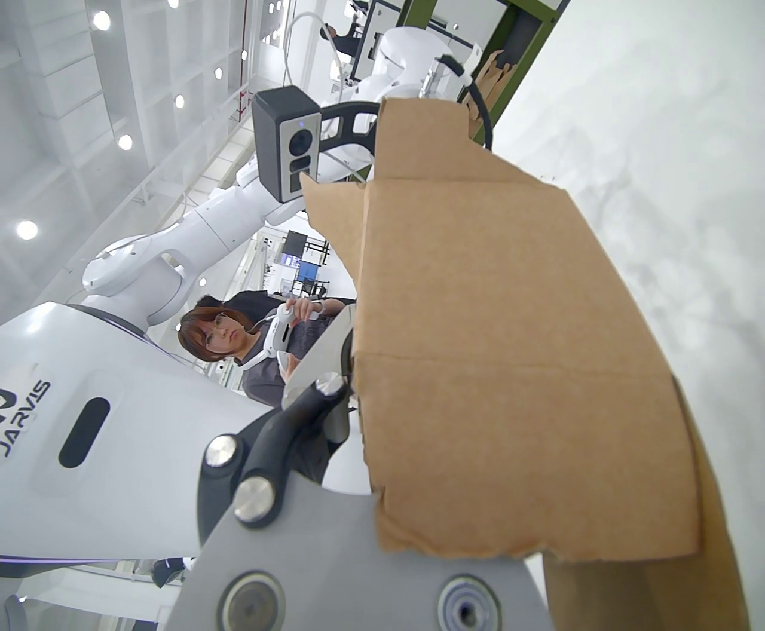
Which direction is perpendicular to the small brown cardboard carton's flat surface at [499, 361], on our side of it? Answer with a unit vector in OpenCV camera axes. [0.06, -0.54, -0.84]
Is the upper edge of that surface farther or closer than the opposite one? Farther
